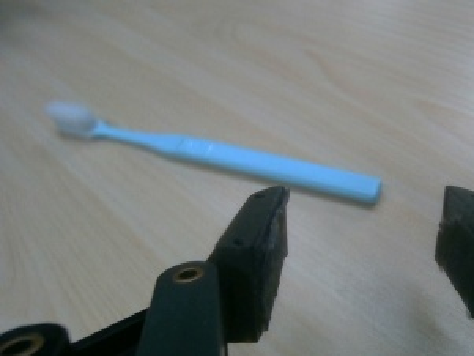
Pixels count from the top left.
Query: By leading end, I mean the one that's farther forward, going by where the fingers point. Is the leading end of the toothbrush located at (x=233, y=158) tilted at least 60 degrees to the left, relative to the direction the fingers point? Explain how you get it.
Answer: Ends: left (x=43, y=117); right (x=379, y=190)
Axis, right to left (right, down, forward): x=-0.83, y=-0.20, z=0.52
Fingers: x=0.25, y=-0.28, z=0.93
Result: yep
